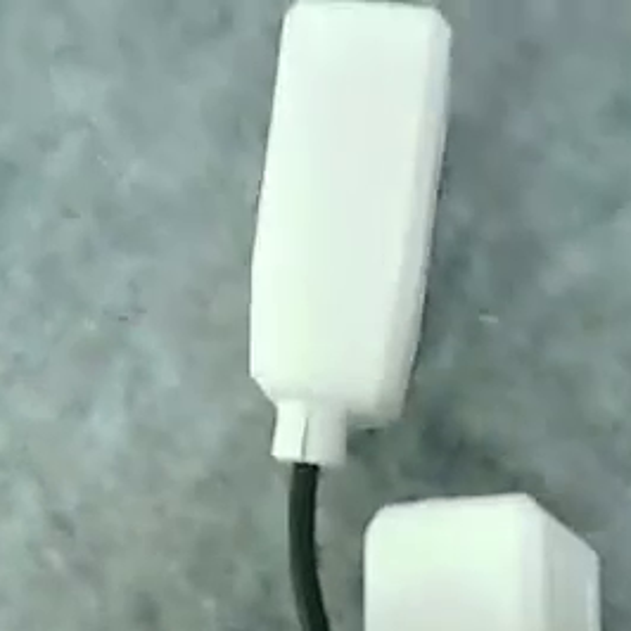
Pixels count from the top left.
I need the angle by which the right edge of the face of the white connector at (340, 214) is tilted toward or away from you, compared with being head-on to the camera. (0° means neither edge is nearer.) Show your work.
Normal (right, down, forward): (-0.16, -0.24, -0.96)
Result: toward me by 9°
